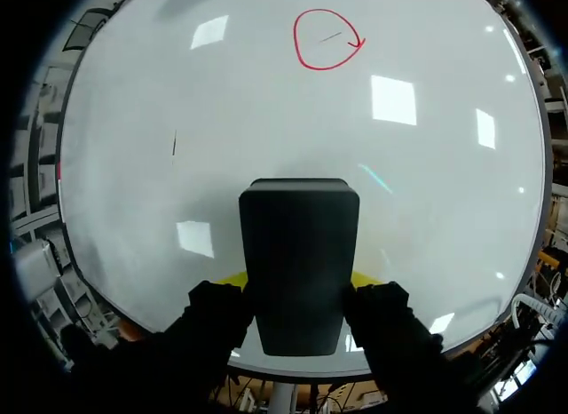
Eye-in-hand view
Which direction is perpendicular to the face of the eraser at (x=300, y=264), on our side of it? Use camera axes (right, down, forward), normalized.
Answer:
x=-0.07, y=0.23, z=-0.97
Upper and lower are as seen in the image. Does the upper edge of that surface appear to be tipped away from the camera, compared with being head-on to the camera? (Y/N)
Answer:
N
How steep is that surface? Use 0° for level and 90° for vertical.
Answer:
4°
